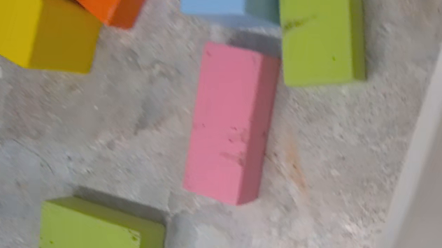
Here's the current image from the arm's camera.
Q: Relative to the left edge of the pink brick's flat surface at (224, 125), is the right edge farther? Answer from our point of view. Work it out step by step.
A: Normal (right, down, forward): x=-0.59, y=0.03, z=-0.81
Result: no
